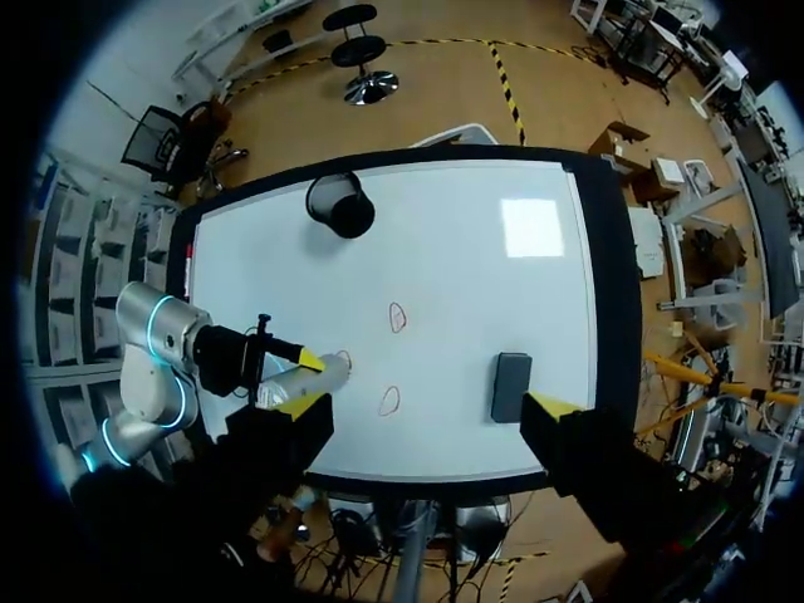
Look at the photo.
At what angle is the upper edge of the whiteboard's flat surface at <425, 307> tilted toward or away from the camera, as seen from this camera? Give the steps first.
Normal (right, down, forward): x=-0.16, y=-0.06, z=-0.99
Result: Away from the camera by 2 degrees
